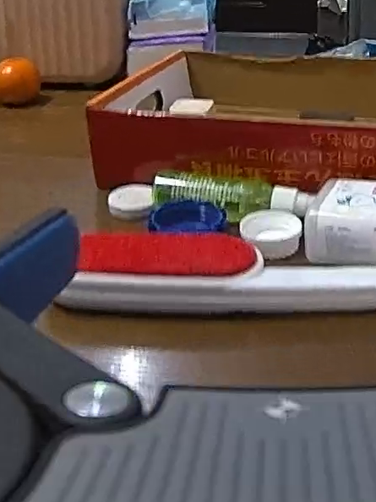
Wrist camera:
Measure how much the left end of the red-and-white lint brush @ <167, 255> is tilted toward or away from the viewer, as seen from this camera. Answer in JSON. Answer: {"direction": "away", "degrees": 4}
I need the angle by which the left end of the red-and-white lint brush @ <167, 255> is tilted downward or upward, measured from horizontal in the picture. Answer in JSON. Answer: {"direction": "up", "degrees": 1}
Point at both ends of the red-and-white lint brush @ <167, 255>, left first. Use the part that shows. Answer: <77, 252> and <258, 255>
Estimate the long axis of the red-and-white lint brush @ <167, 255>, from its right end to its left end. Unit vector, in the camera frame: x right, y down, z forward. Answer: x=-1.00, y=0.00, z=0.04
